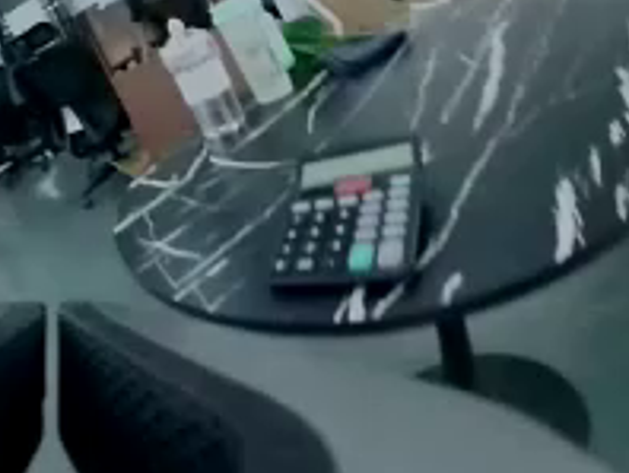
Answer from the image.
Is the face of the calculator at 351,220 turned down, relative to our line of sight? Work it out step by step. Normal (right, down, forward): [-0.38, -0.65, -0.66]
Result: No.
